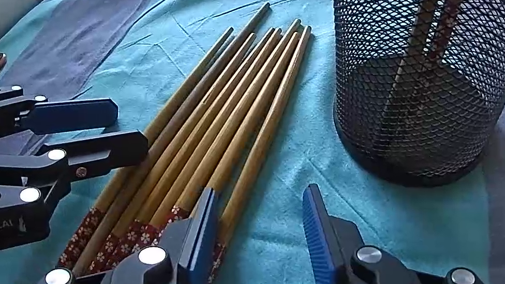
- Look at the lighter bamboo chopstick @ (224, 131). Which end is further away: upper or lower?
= Upper.
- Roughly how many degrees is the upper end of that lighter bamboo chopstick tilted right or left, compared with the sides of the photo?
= Right by 35°.
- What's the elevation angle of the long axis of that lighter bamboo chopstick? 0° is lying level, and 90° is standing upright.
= 1°.
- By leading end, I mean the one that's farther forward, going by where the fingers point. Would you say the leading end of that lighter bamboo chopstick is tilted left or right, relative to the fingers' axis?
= Right.
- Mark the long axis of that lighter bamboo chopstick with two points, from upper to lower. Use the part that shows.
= (293, 34) and (157, 228)
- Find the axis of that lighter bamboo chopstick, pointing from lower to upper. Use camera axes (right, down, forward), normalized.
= x=0.48, y=-0.75, z=0.46
